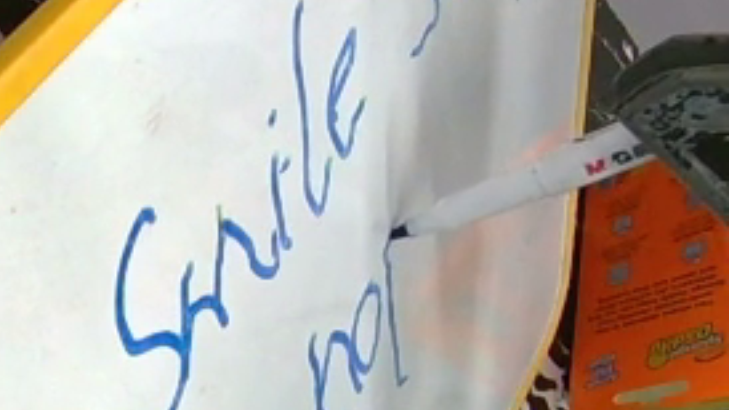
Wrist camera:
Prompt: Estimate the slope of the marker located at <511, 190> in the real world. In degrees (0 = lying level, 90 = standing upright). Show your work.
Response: Ends: left <391, 235>; right <646, 139>
Axis, right to left (right, down, forward): (-0.78, 0.32, 0.54)
Up: (0.76, -0.35, -0.55)
Result: 88°.

